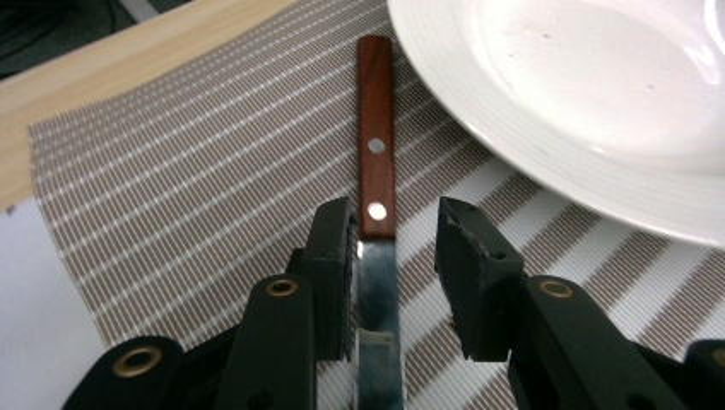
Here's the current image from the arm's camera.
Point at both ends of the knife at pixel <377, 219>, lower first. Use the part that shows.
<381, 409> and <373, 36>
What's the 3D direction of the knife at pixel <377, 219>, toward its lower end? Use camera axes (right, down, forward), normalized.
[0.00, 0.93, -0.37]
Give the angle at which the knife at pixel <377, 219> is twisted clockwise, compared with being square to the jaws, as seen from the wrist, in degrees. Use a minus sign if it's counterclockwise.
0
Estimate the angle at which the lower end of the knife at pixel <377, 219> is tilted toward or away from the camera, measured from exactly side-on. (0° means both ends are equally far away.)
25 degrees toward
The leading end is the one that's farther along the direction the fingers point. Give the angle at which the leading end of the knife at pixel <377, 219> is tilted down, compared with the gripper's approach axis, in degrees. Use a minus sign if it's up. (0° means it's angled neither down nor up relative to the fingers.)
-51
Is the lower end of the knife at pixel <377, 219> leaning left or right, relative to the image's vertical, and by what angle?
1 degree right
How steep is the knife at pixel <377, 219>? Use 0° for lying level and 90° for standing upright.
3 degrees
